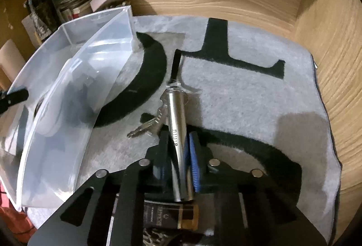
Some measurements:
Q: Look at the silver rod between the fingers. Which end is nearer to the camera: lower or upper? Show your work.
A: Ends: upper [174, 86]; lower [183, 201]
Axis, lower to upper (right, down, forward): (-0.08, -0.93, 0.37)
Result: Lower.
